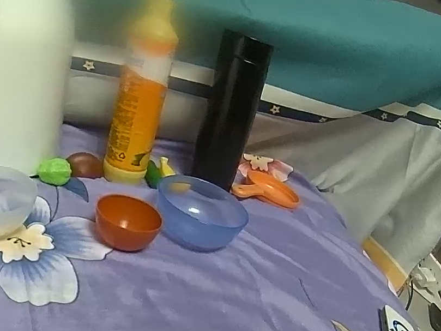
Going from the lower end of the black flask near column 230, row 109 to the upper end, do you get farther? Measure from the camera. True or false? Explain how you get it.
Ends: upper column 248, row 36; lower column 209, row 183
Axis, lower to upper (right, down, forward): x=0.32, y=-0.90, z=-0.30
Result: false
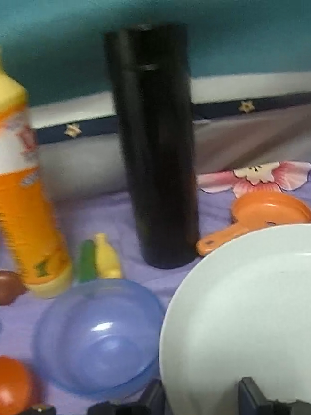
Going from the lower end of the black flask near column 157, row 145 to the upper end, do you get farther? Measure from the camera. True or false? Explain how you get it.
Ends: upper column 145, row 25; lower column 171, row 268
Axis, lower to upper (right, down, forward): x=-0.12, y=-0.86, z=-0.50
Result: false
